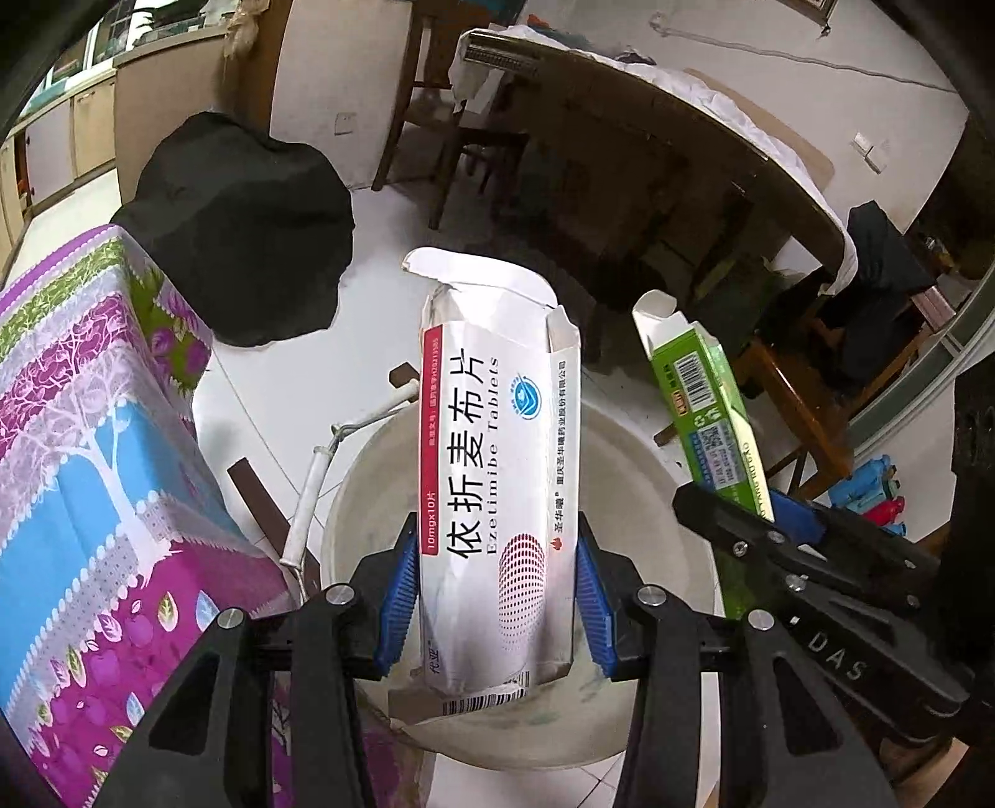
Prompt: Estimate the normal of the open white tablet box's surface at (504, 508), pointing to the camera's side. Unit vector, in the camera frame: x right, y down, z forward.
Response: [0.60, -0.20, -0.77]

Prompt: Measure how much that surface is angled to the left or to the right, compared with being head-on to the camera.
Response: 38° to the right.

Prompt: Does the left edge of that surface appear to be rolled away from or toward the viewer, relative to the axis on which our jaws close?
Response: Toward the viewer.

